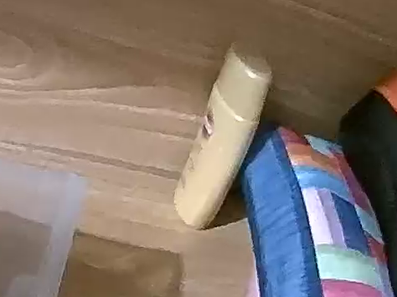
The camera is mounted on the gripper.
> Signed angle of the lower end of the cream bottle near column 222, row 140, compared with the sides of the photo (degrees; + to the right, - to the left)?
-20
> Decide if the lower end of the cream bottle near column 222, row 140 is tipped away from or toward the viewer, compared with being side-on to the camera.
Away.
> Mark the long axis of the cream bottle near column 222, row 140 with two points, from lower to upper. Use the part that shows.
column 187, row 226 and column 251, row 51
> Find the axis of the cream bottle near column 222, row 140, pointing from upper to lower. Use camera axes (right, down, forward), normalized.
(-0.32, 0.81, 0.50)
